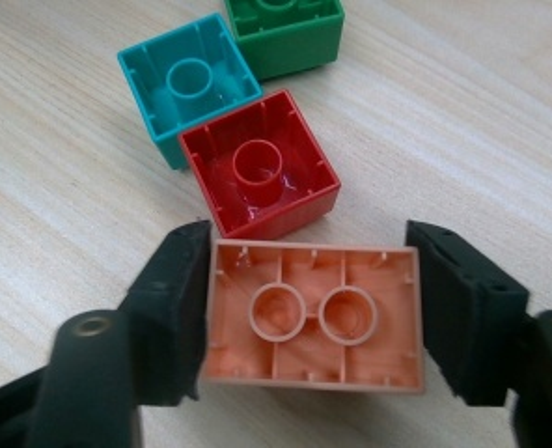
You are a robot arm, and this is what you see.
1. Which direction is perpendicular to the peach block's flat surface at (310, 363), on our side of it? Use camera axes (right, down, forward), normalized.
x=-0.01, y=-0.33, z=-0.94
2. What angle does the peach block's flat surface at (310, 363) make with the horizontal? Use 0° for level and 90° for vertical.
2°.
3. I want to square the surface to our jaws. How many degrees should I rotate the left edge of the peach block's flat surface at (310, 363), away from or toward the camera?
Turn it 1° toward the camera.
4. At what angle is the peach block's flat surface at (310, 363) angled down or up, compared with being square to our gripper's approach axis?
37° up.
